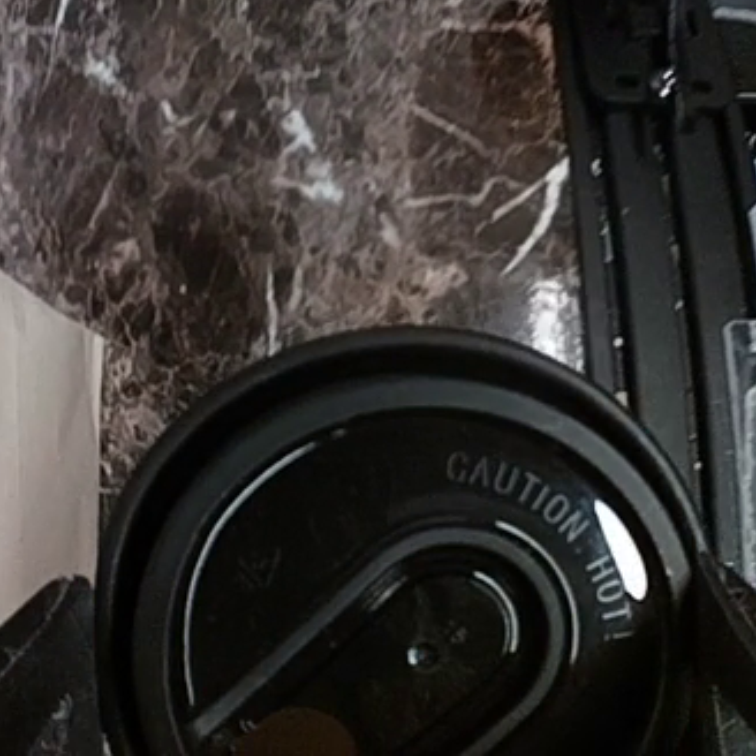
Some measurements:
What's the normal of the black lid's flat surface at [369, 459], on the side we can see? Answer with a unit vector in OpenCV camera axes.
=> (-0.01, -0.23, -0.97)
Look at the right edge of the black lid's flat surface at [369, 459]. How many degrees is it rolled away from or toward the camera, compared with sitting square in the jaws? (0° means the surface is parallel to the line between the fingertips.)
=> 0 degrees.
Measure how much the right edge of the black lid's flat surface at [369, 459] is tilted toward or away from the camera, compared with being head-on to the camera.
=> Toward the camera by 1 degree.
